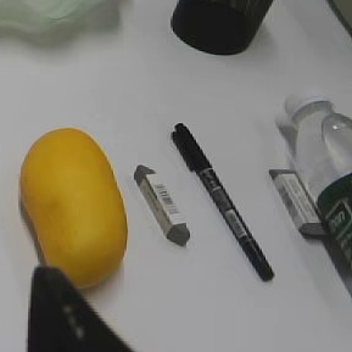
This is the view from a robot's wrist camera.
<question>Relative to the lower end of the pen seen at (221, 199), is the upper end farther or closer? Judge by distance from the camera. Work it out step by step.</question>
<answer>Ends: upper (175, 125); lower (270, 279)
Axis, lower to upper (right, down, forward): [-0.41, -0.78, 0.48]
Result: Farther.</answer>
